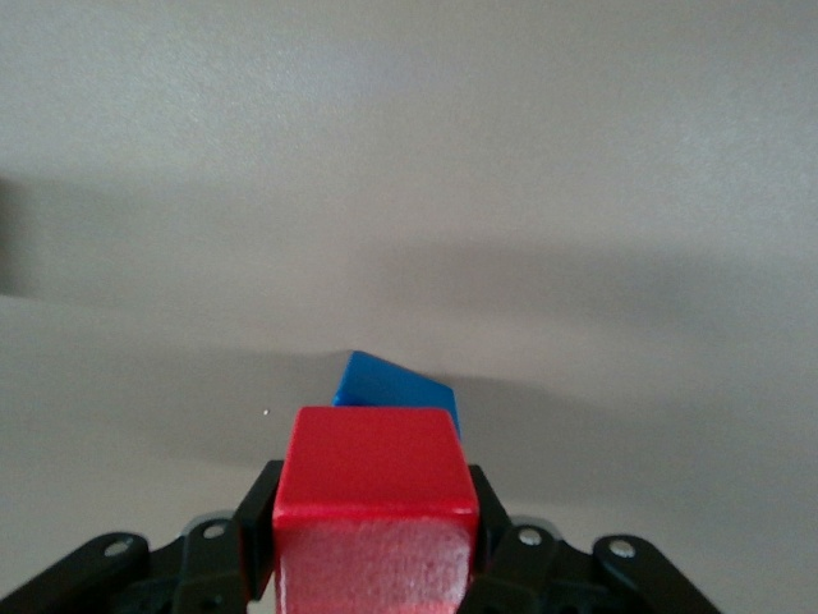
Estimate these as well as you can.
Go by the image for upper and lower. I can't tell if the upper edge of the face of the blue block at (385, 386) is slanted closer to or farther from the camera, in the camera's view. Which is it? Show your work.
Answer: Normal (right, down, forward): [0.41, -0.82, -0.39]
Result: farther
